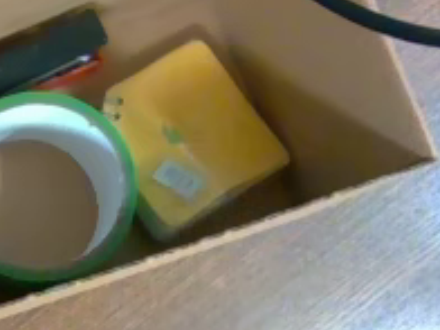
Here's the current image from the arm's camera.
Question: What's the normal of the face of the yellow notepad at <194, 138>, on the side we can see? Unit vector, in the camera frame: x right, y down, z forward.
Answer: x=0.31, y=-0.36, z=-0.88

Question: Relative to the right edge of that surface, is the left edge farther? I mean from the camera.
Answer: No

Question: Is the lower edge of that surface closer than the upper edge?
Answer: Yes

